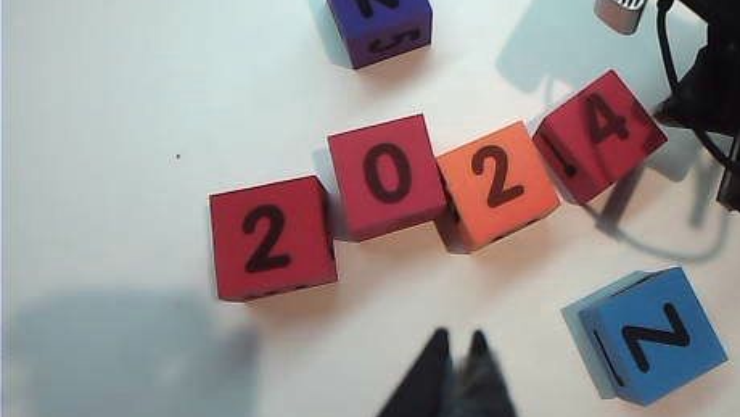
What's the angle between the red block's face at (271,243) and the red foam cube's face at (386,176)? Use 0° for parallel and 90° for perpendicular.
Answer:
1 degree
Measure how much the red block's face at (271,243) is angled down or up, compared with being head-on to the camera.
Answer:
up by 7 degrees
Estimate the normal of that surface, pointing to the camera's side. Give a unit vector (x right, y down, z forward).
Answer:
[-0.05, -0.15, -0.99]
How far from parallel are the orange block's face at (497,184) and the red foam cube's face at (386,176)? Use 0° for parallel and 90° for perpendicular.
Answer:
0 degrees
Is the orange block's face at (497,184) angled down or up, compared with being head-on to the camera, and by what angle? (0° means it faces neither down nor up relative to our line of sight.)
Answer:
up by 10 degrees
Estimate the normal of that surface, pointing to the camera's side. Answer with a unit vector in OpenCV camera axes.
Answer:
[-0.07, -0.14, -0.99]
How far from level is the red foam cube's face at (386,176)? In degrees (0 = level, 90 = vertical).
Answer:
0 degrees
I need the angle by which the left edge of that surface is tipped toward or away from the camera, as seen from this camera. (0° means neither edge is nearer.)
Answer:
away from the camera by 3 degrees
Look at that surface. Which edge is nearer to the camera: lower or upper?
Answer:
the lower edge
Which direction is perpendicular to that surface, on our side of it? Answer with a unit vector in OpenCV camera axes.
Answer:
[-0.07, -0.15, -0.99]
